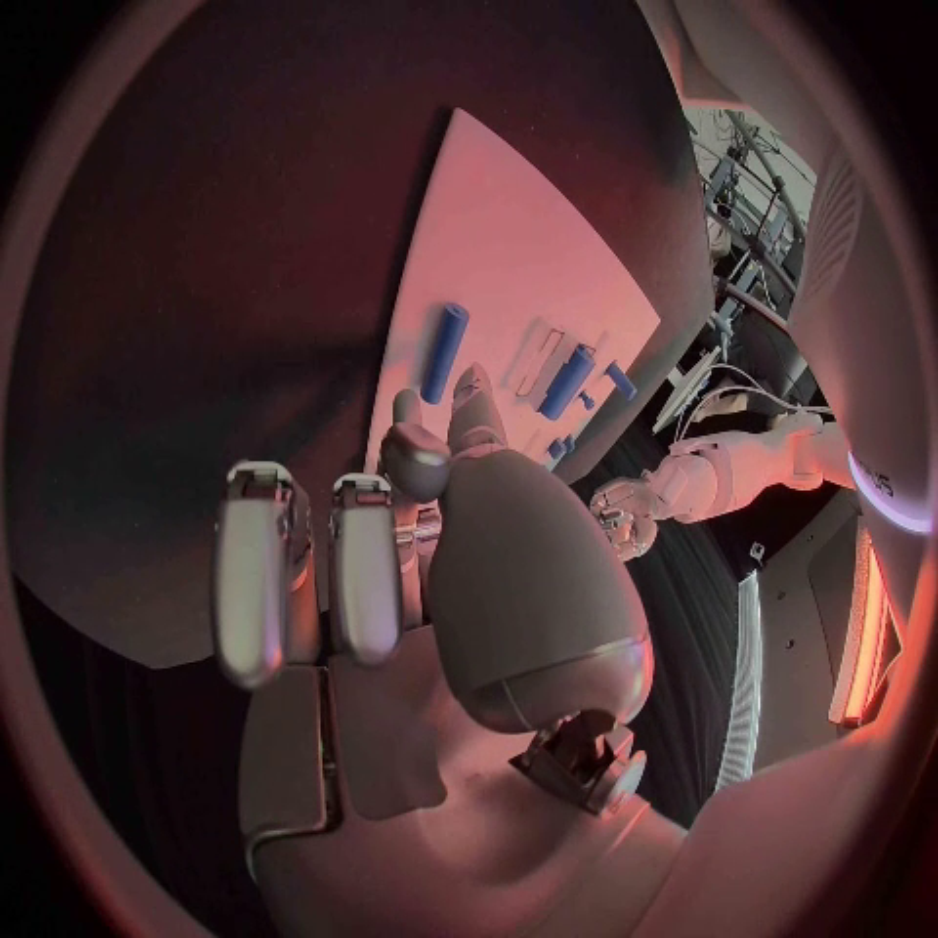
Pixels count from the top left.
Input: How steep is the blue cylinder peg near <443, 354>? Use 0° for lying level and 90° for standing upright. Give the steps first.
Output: Ends: upper <459, 306>; lower <428, 402>
Axis, lower to upper (right, down, forward): [0.39, -0.63, -0.68]
Up: [0.50, 0.76, -0.42]
Result: 0 deg
